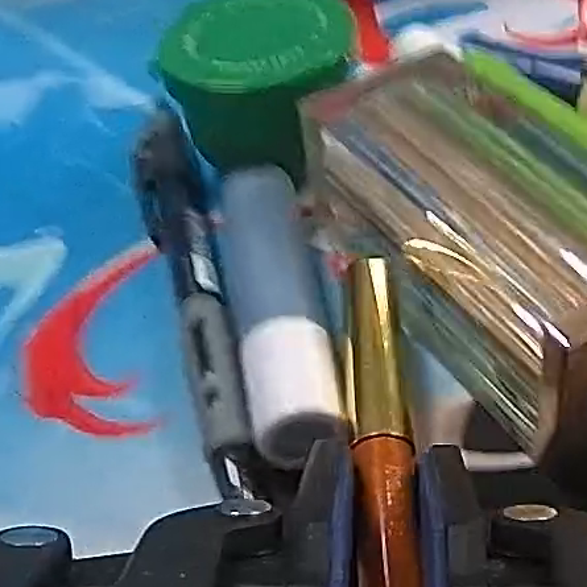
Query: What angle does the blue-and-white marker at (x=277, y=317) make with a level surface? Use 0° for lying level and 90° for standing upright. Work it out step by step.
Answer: Ends: lower (x=303, y=465); upper (x=253, y=168)
Axis, upper to lower (right, down, forward): (0.12, 0.64, -0.76)
Up: (-0.14, -0.71, -0.69)
Result: 3 degrees
